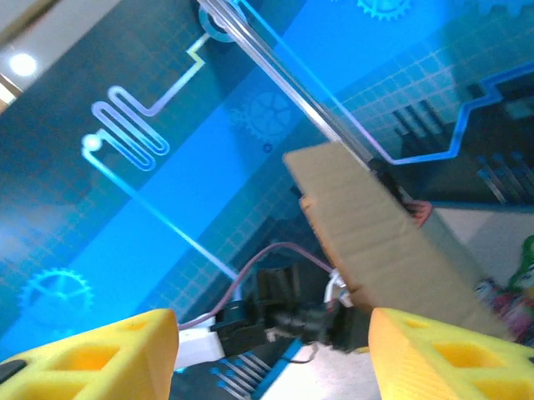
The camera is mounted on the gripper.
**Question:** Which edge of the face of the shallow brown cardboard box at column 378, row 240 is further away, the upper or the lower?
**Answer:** the upper edge

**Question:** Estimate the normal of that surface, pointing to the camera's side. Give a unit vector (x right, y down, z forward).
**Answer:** (0.02, -0.65, -0.76)

